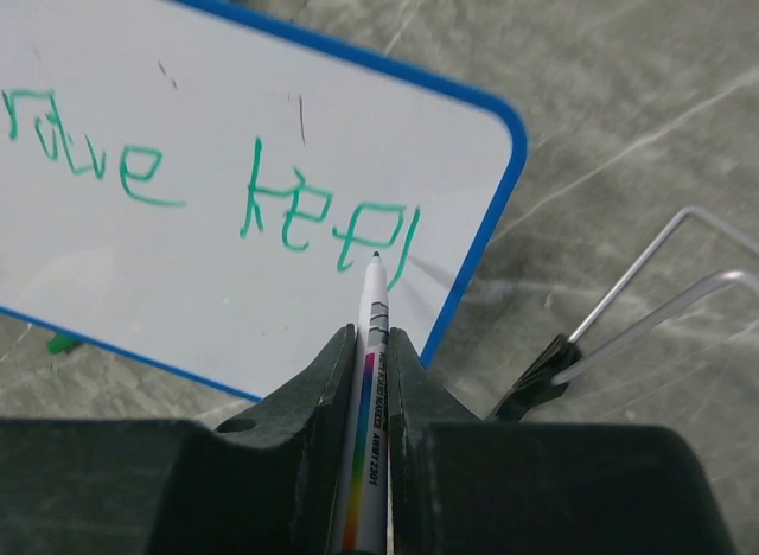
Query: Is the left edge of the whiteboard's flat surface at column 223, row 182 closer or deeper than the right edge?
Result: Deeper
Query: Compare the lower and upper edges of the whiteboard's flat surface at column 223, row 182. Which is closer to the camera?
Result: Upper
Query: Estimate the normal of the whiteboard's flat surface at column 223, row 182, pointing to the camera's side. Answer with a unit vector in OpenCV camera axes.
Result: [-0.20, 0.53, -0.82]
